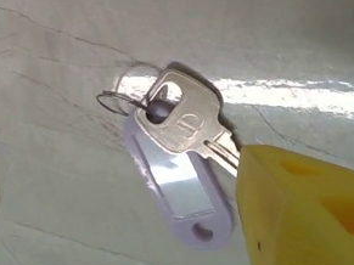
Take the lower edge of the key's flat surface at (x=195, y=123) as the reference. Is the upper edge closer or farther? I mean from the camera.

closer

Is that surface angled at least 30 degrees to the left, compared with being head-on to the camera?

no

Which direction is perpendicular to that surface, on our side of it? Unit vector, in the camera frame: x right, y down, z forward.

x=-0.36, y=0.46, z=-0.81

